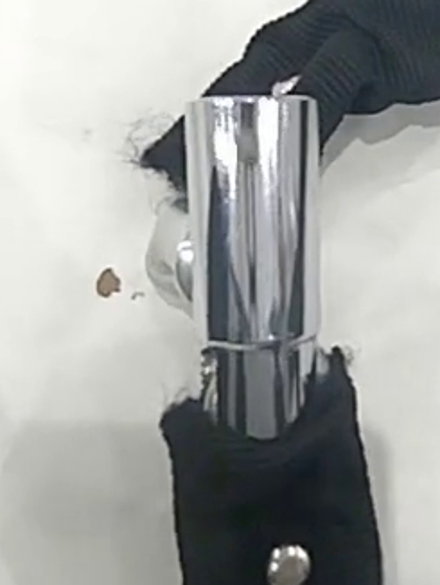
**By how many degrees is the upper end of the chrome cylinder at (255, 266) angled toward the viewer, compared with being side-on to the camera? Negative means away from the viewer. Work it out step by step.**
Ends: upper (250, 96); lower (259, 437)
Axis, lower to upper (right, down, forward): x=-0.03, y=-0.99, z=-0.14
Result: 7

